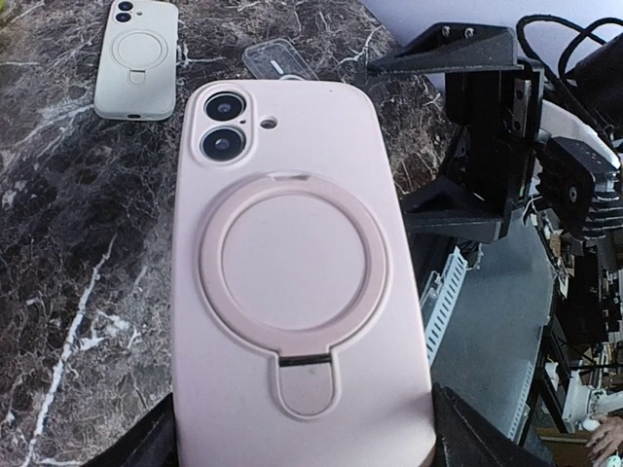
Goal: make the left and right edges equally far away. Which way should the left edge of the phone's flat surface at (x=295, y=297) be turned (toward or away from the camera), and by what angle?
Turn it 4° away from the camera
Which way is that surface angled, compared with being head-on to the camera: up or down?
Up
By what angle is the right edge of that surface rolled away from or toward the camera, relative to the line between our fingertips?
7° away from the camera
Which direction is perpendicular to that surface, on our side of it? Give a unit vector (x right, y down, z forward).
x=0.12, y=-0.36, z=-0.92
